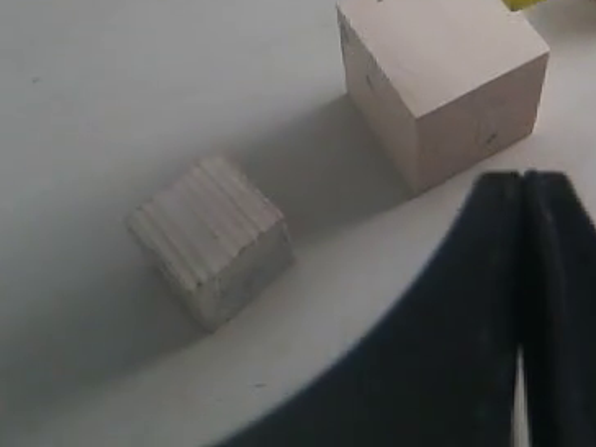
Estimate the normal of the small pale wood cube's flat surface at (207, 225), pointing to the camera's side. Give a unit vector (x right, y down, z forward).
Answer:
[-0.13, -0.44, -0.89]
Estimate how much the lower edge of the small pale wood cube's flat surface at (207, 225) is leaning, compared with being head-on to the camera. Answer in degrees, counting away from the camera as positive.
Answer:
-27
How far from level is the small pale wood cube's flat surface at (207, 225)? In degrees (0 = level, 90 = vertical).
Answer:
1°
